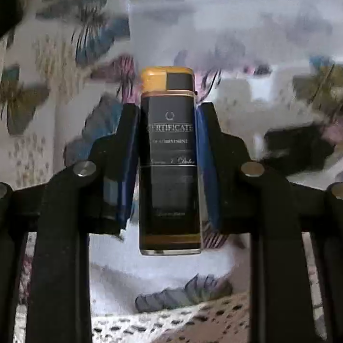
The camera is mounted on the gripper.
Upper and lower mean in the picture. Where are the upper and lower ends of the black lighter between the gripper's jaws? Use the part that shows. column 166, row 67 and column 171, row 255
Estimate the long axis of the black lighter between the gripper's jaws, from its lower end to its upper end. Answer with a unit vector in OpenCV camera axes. x=-0.03, y=-0.98, z=0.21
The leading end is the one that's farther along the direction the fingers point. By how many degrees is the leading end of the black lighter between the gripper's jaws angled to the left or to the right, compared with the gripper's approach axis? 1° to the left
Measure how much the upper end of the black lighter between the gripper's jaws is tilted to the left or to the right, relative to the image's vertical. 1° to the left
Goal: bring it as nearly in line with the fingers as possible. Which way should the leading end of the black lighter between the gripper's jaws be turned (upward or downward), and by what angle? Turn it 37° downward
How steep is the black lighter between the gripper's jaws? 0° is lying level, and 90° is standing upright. 6°
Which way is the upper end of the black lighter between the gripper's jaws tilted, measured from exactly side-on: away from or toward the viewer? Away from the viewer
